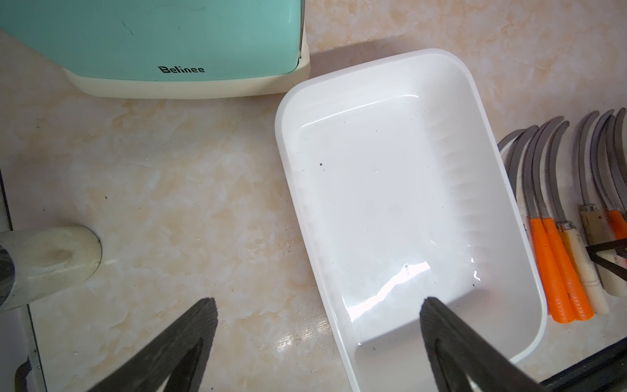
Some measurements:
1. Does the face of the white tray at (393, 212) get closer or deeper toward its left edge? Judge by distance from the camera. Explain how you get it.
Normal (right, down, forward): x=0.13, y=-0.03, z=-0.99
Result: closer
